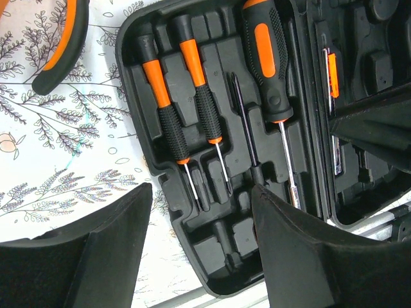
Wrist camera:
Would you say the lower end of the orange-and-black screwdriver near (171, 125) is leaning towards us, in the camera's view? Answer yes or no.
No
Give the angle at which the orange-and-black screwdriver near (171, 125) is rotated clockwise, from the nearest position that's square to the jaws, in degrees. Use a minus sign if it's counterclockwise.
-18
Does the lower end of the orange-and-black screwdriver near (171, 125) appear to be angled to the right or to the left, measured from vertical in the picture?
Right
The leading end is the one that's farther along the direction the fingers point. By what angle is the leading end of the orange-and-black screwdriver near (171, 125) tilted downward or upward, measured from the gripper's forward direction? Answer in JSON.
{"direction": "up", "degrees": 61}
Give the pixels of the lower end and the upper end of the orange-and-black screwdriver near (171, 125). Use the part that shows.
(199, 209) and (139, 30)
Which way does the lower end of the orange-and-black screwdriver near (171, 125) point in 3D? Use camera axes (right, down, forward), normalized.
(0.27, 0.90, 0.33)
